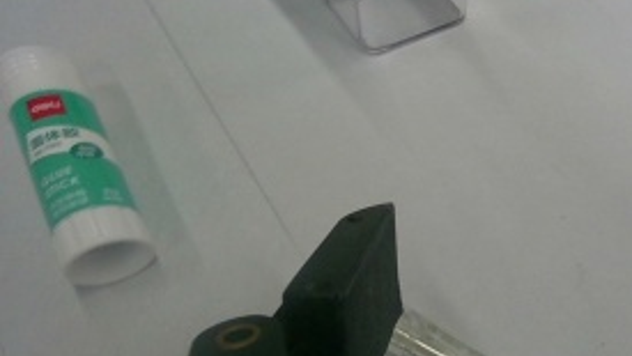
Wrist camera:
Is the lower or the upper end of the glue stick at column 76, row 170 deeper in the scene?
the upper end
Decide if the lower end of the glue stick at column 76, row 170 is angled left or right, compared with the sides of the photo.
right
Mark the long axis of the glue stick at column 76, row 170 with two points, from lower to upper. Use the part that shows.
column 115, row 280 and column 33, row 46
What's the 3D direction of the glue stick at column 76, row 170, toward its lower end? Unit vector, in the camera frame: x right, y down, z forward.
(0.39, 0.76, -0.52)
